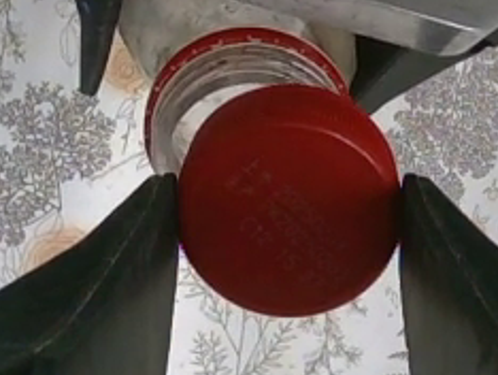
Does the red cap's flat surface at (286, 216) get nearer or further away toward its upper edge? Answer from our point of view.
nearer
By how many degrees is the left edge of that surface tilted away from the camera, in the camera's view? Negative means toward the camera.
0
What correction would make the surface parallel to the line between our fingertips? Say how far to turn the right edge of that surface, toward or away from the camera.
turn it 1° toward the camera
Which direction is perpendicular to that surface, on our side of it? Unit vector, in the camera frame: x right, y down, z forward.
x=-0.04, y=0.40, z=-0.91
